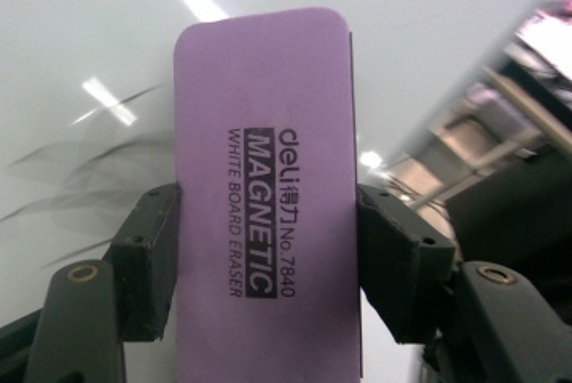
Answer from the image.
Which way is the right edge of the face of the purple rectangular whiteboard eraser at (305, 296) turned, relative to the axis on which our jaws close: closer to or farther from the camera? closer
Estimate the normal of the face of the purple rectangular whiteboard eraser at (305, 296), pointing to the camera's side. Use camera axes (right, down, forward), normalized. [-0.06, 0.02, -1.00]
